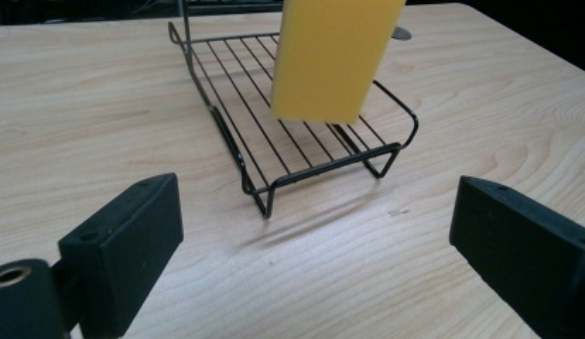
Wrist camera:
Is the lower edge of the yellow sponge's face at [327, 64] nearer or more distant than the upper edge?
more distant
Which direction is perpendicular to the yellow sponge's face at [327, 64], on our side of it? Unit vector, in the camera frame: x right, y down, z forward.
(0.06, 0.72, -0.69)
